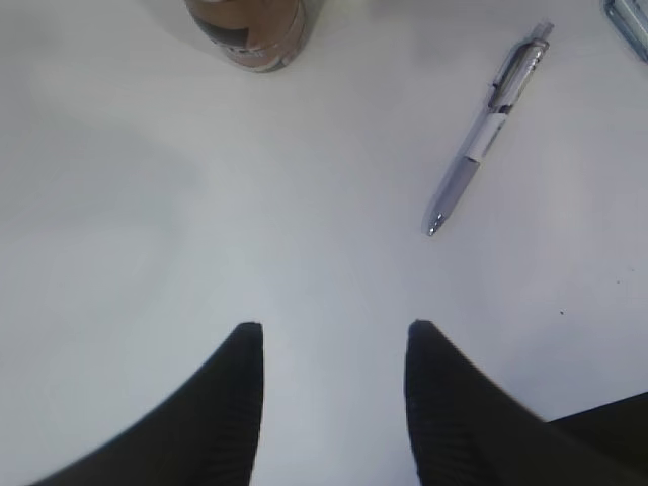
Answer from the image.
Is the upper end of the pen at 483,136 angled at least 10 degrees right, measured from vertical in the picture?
yes

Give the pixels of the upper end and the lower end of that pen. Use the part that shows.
546,21 and 429,235

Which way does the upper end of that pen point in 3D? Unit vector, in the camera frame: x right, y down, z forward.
[0.46, -0.88, -0.15]

